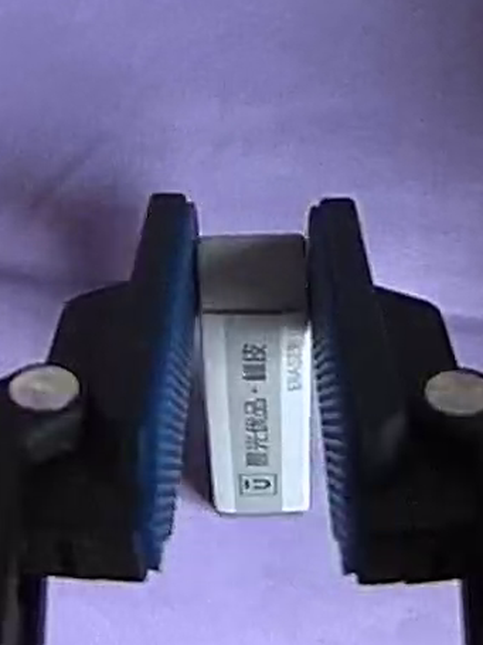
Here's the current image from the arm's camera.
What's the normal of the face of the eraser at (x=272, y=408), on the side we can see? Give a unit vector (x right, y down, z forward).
[0.08, 0.66, -0.74]
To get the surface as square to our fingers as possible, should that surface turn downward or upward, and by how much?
Turn it 6 degrees upward.
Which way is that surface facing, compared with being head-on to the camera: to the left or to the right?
To the right.
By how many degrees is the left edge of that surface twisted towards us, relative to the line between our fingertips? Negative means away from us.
5
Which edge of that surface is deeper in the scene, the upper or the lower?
The lower edge.
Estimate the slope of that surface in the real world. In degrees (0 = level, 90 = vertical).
42 degrees.
